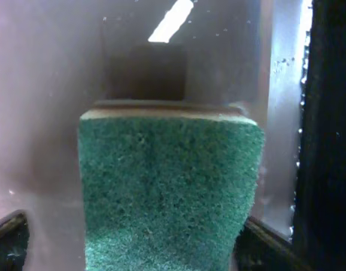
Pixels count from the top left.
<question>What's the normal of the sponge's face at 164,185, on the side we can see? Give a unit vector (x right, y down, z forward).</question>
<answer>(0.11, 0.28, -0.95)</answer>
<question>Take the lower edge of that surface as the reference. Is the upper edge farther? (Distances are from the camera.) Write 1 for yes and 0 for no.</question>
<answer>0</answer>
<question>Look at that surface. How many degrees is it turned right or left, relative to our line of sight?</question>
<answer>right by 5 degrees</answer>
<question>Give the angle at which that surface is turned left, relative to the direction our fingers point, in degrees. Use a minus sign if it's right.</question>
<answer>3</answer>
